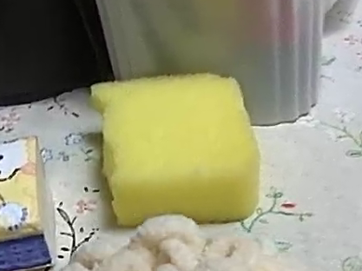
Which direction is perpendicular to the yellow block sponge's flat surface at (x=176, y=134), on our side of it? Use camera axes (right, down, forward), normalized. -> x=-0.08, y=-0.76, z=-0.65
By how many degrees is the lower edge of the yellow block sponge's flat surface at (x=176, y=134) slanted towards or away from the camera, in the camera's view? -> towards by 50 degrees
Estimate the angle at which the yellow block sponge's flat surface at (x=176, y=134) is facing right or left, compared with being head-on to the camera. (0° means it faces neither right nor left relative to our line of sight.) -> left by 8 degrees
